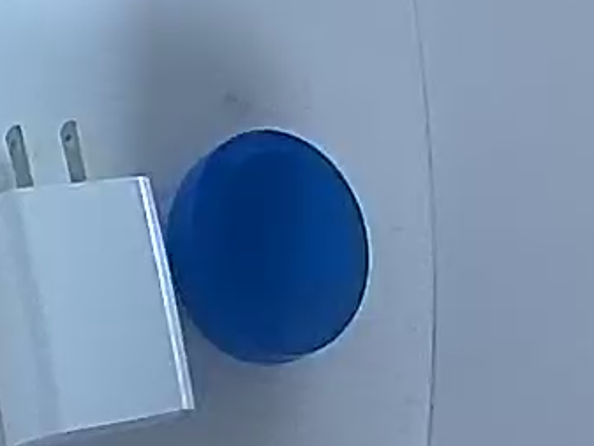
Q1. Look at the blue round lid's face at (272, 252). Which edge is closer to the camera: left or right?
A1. left

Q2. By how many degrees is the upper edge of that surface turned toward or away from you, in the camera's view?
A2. 19 degrees away

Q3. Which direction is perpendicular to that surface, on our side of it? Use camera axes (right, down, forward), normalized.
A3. [0.50, -0.31, -0.81]

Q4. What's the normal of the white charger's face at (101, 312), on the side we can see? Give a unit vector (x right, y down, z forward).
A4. [0.53, -0.35, -0.77]

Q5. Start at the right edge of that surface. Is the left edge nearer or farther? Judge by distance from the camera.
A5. nearer

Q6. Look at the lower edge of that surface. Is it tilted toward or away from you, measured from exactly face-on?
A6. toward

